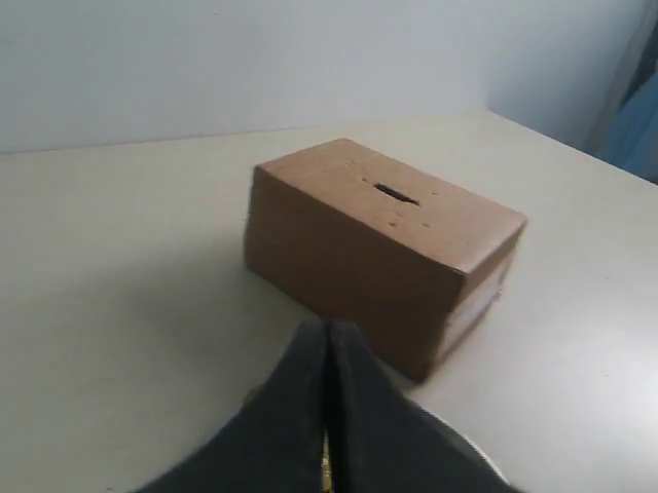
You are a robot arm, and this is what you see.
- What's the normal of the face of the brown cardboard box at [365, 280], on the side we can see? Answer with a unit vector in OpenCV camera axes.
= (-0.61, 0.35, -0.71)
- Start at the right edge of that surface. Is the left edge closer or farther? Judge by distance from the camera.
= farther
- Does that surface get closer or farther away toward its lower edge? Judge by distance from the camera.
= farther away
